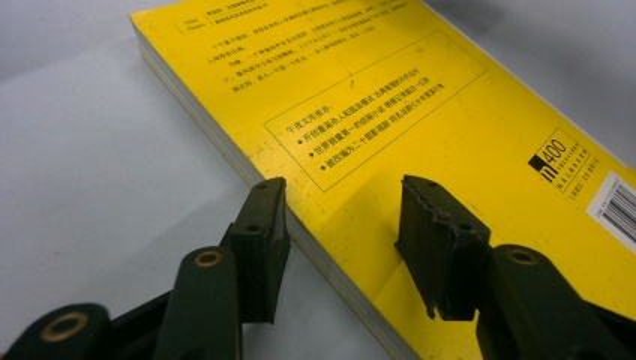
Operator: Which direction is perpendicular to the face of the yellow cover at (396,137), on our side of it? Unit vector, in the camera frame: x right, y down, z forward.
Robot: (0.22, -0.45, -0.87)
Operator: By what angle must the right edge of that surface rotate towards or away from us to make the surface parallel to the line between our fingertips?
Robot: turn it towards us by 13°
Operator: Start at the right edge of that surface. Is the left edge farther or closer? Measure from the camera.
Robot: closer
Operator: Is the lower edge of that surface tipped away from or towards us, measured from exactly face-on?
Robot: towards
